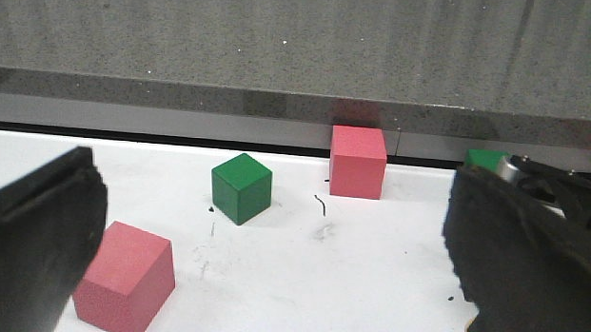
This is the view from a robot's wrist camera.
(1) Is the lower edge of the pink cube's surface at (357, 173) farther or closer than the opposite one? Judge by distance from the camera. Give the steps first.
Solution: Normal (right, down, forward): (-0.08, 0.64, -0.77)
Result: Farther.
